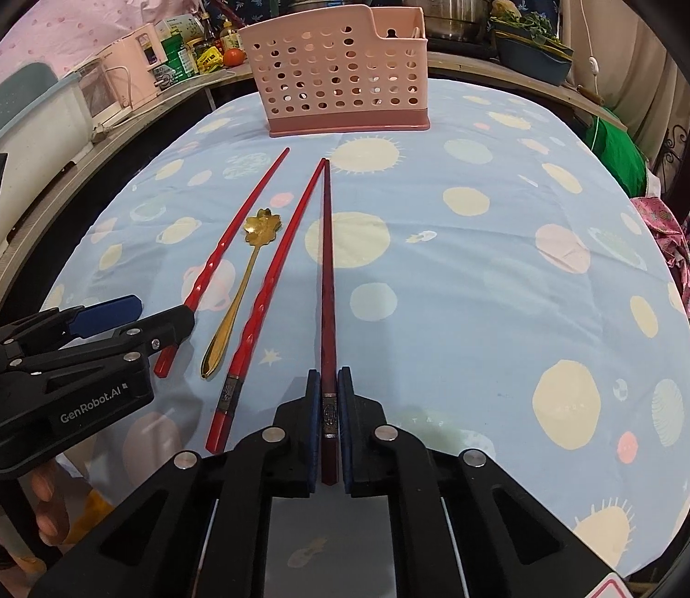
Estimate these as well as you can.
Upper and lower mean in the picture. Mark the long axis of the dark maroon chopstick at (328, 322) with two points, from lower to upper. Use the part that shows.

(330, 485) and (326, 160)

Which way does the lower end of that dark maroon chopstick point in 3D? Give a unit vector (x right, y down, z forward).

(0.04, 0.82, -0.57)

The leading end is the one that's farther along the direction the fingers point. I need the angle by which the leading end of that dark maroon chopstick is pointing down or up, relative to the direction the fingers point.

42° up

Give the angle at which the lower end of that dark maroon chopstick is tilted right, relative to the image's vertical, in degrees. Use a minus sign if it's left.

1

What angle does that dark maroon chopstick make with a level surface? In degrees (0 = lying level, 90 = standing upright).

1°

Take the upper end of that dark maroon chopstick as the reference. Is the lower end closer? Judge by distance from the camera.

Yes

